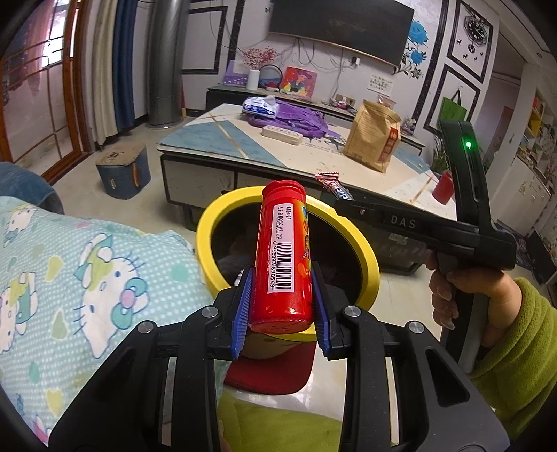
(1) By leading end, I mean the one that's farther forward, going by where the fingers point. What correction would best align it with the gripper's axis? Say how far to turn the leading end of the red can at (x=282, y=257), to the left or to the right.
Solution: Turn it 4 degrees to the left.
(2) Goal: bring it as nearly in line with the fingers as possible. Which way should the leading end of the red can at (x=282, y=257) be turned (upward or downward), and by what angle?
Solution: Turn it 35 degrees downward.
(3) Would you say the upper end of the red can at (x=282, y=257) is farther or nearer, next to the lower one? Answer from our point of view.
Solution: Farther.
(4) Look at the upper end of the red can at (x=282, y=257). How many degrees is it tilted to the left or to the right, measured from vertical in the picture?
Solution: 3 degrees to the right.
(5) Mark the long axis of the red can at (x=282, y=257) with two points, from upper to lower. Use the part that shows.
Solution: (x=285, y=180) and (x=277, y=334)
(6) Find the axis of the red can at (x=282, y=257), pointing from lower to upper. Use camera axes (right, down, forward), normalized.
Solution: [0.05, -0.78, 0.63]
